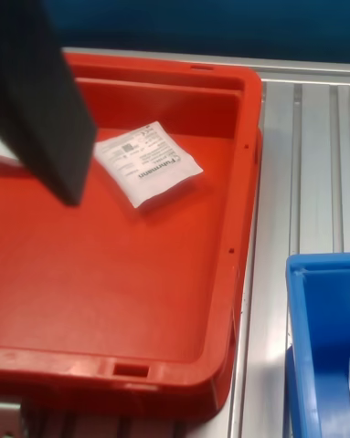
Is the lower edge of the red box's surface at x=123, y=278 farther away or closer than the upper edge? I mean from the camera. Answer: Closer.
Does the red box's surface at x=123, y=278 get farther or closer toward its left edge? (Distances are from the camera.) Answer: Farther.
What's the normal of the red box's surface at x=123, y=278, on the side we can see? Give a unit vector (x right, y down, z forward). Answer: (-0.10, -0.57, -0.82)
